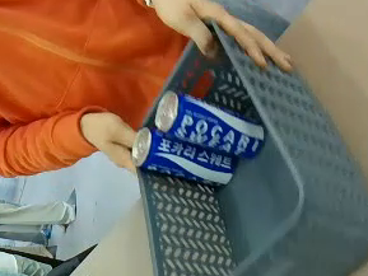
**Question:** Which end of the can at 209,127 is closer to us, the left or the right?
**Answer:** The left end.

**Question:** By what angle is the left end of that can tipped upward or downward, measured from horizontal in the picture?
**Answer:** 19° upward.

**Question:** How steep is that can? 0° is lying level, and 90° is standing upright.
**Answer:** 87°.

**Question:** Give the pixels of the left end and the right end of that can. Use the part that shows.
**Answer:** 156,109 and 262,146

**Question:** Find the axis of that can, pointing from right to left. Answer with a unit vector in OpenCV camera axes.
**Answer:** [-0.85, -0.26, -0.46]

